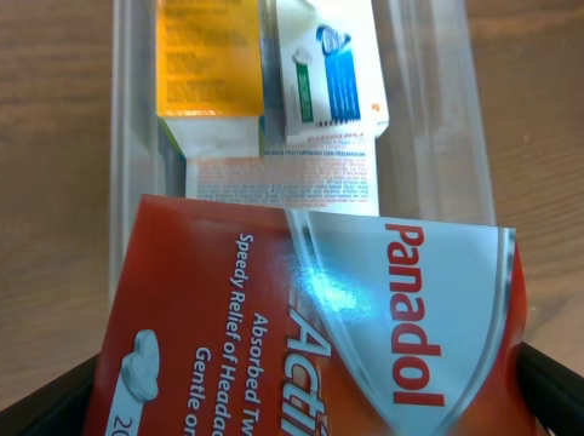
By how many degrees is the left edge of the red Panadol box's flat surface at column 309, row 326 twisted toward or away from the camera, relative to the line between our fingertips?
1° toward

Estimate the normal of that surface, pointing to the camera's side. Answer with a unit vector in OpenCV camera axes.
x=-0.02, y=-0.29, z=-0.96

